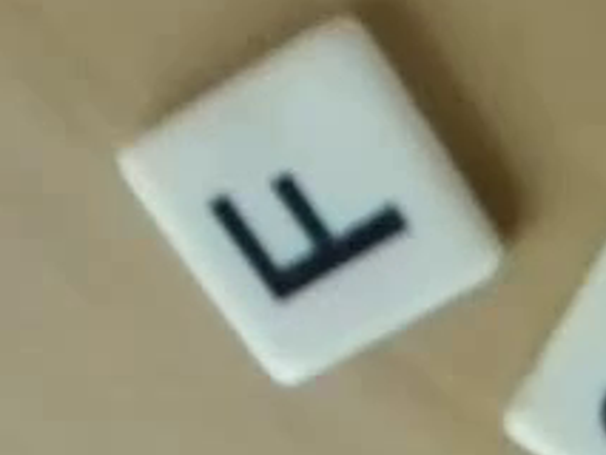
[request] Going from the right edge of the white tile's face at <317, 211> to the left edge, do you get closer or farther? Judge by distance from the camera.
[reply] Farther.
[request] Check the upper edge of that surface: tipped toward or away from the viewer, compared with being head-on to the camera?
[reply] Toward the viewer.
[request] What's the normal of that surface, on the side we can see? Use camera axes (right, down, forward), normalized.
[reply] (-0.26, 0.26, -0.93)
